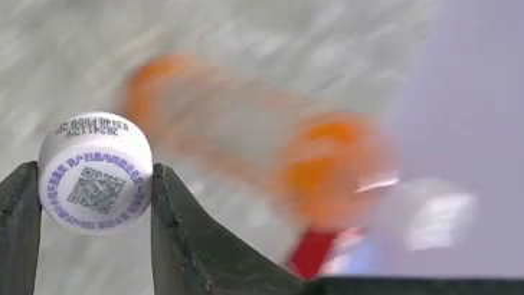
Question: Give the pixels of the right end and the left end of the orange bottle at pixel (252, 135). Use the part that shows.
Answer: (385, 200) and (131, 76)

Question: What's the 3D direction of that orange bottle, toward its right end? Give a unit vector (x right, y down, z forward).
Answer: x=0.73, y=0.37, z=-0.57

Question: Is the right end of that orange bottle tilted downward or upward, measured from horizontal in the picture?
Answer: down

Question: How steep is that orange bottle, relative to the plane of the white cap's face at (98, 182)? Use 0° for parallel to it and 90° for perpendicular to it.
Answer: 56 degrees

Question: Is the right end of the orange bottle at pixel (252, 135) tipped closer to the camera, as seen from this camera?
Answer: yes

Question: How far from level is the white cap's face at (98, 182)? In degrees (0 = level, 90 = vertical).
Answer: 36 degrees

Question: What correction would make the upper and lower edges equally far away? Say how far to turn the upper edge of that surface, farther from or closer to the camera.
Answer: turn it farther from the camera by 36 degrees

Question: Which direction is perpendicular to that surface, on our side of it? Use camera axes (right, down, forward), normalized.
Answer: x=0.23, y=0.54, z=-0.81

